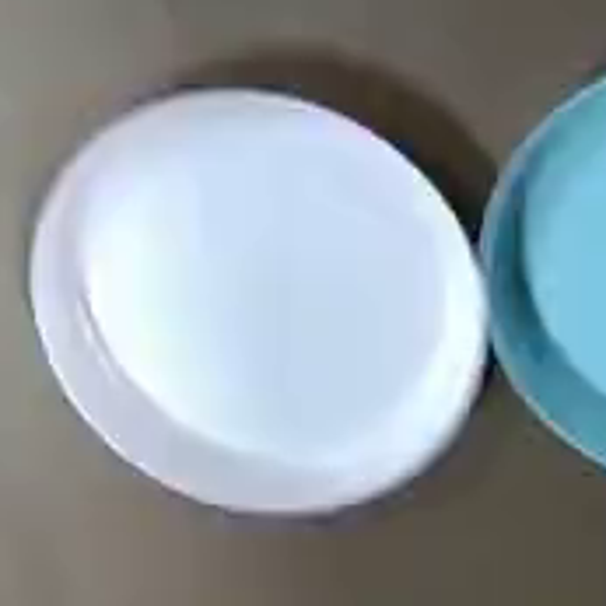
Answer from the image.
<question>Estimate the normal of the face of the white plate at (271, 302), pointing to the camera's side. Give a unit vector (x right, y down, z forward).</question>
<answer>x=-0.20, y=0.48, z=-0.85</answer>
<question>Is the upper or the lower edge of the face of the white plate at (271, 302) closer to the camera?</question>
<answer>upper</answer>
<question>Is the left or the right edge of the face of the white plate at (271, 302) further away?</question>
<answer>left</answer>
